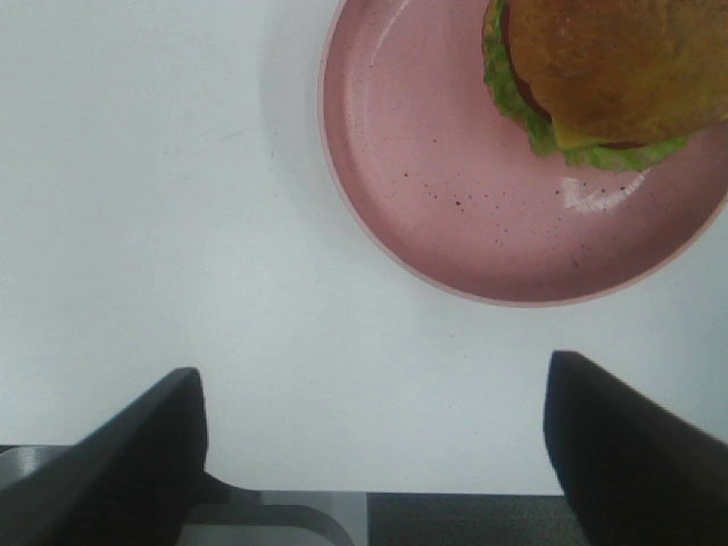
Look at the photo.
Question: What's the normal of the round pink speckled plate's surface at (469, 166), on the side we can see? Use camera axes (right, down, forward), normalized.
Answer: x=-0.04, y=0.09, z=-1.00

